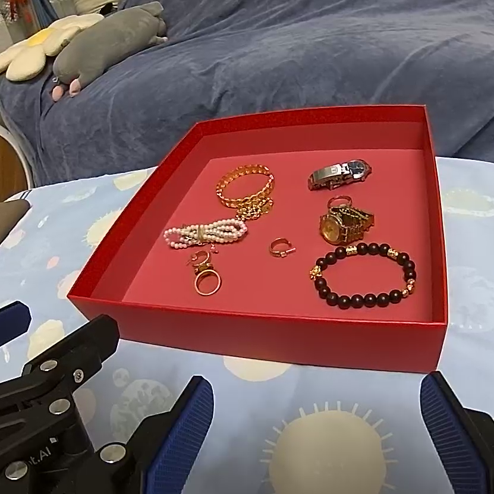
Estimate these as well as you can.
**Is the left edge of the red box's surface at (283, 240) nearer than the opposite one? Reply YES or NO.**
NO

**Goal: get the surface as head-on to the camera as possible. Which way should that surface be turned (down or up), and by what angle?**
turn it 47 degrees down

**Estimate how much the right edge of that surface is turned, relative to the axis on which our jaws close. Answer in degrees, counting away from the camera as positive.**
-9

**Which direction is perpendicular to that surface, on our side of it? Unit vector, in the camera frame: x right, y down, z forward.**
x=-0.29, y=-0.70, z=-0.65

